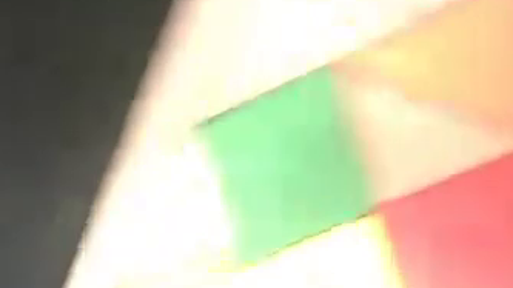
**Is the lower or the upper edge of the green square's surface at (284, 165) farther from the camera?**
Lower.

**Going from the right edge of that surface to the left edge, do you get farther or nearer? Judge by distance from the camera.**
Nearer.

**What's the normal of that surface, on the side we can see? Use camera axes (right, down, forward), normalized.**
(0.16, 0.14, -0.98)

